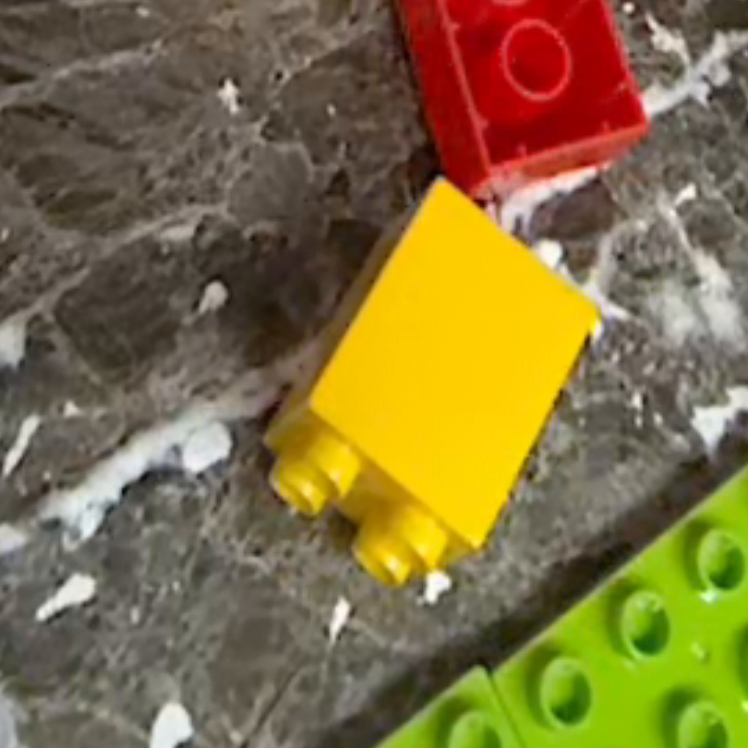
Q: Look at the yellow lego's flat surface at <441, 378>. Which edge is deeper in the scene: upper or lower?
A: the upper edge
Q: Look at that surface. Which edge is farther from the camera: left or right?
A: the right edge
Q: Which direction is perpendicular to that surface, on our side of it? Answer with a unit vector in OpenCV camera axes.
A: [0.27, -0.18, -0.94]
